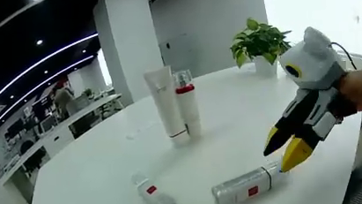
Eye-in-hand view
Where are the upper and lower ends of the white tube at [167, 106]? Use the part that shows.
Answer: [156, 69] and [180, 143]
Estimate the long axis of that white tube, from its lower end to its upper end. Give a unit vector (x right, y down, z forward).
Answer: [-0.28, -0.94, -0.20]
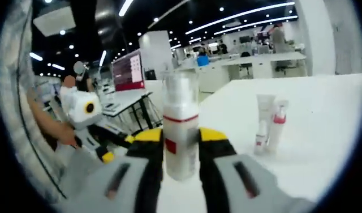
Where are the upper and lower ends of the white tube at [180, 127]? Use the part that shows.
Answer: [179, 72] and [182, 180]
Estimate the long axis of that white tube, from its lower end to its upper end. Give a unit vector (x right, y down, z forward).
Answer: [-0.02, -0.98, -0.21]
